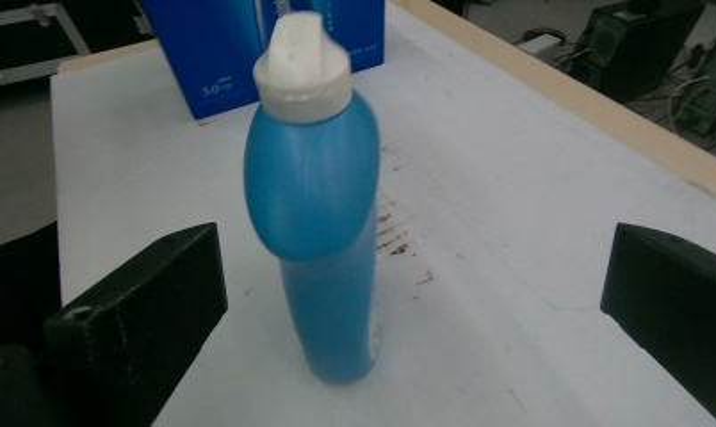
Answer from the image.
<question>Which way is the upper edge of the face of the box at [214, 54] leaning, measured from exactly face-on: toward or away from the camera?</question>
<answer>toward</answer>
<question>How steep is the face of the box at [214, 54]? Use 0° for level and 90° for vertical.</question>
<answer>89 degrees</answer>
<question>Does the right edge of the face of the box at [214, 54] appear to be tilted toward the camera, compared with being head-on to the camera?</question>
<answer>no</answer>
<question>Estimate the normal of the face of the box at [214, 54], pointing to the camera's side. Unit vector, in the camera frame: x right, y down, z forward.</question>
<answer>[0.46, 0.64, -0.62]</answer>
